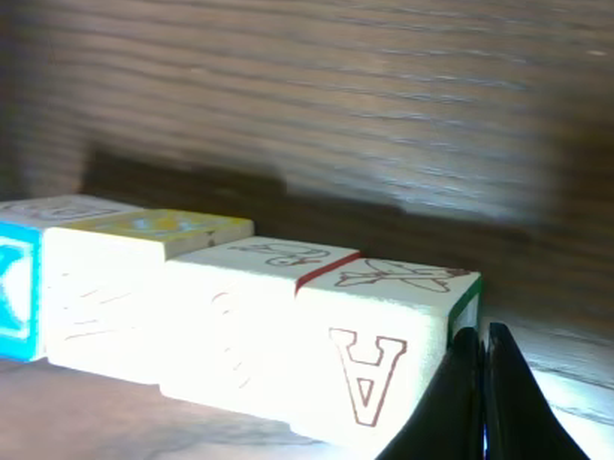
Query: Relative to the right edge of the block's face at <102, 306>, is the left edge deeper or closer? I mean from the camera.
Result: deeper
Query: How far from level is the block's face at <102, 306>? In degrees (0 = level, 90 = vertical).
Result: 3°
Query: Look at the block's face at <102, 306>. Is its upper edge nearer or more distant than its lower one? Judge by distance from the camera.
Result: nearer
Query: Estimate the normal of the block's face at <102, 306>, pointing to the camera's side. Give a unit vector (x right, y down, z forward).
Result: x=-0.51, y=0.20, z=-0.84
